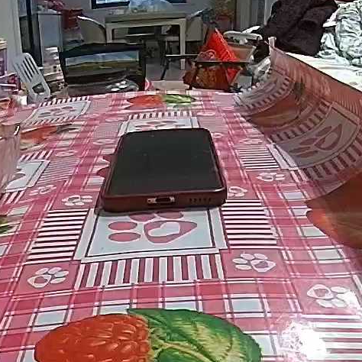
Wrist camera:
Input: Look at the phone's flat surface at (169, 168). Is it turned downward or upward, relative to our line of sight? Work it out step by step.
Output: Normal (right, down, forward): [-0.02, -0.93, -0.36]
Result: up
